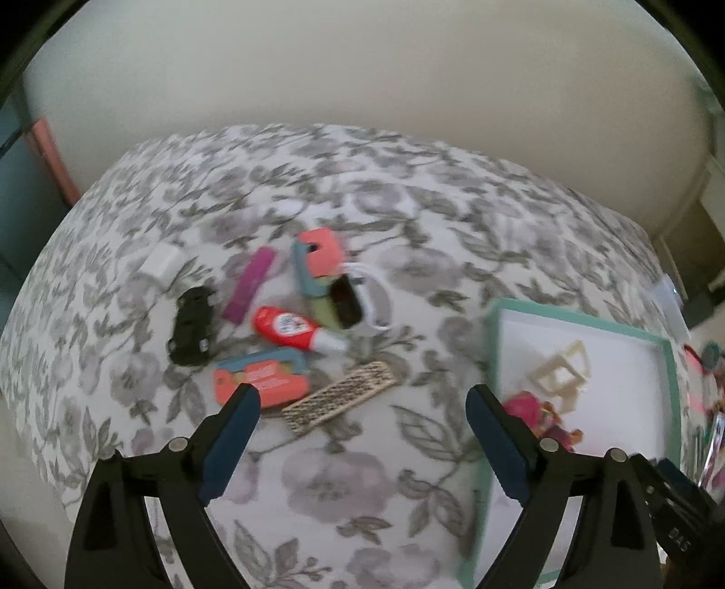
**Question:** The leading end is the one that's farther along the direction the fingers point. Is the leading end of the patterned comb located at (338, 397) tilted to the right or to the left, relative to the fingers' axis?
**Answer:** Right.

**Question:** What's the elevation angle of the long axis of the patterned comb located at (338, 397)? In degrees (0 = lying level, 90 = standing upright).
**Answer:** 0°.

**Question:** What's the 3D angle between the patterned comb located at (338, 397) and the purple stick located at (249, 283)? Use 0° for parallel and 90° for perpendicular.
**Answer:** 44°.

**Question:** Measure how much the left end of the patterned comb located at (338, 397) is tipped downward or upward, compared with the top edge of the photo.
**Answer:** Down by 30°.

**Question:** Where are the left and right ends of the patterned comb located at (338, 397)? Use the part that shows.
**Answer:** (286, 426) and (389, 366)

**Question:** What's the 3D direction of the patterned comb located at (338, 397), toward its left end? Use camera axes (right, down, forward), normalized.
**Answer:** (-0.84, 0.45, -0.29)

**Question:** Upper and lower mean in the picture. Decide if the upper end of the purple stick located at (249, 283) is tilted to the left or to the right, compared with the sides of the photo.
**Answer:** Right.

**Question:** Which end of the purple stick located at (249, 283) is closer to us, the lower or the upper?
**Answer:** Lower.

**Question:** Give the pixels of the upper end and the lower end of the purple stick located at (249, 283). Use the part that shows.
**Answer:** (270, 246) and (230, 322)

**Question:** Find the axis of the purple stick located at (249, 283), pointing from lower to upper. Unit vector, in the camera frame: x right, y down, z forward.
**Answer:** (0.24, -0.82, 0.53)

